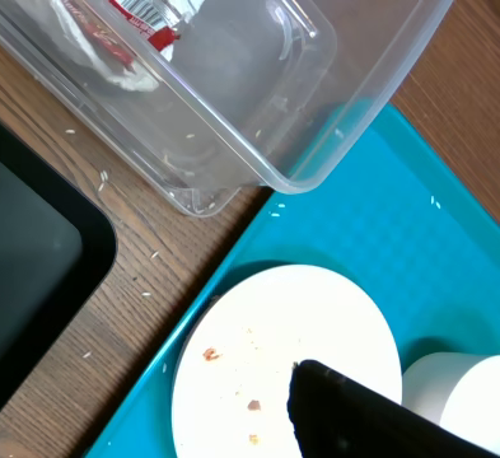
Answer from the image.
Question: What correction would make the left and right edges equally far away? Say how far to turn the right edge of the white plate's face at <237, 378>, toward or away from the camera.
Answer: Turn it 35 degrees toward the camera

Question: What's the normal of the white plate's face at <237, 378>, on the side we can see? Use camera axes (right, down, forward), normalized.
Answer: (0.58, 0.00, -0.81)

